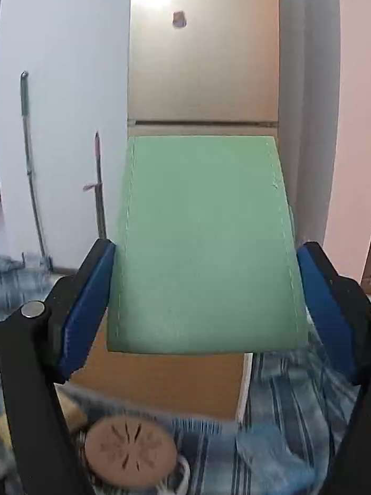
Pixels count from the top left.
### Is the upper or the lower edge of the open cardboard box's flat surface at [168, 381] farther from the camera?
Upper.

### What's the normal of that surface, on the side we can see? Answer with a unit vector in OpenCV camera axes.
[0.01, -0.90, -0.44]

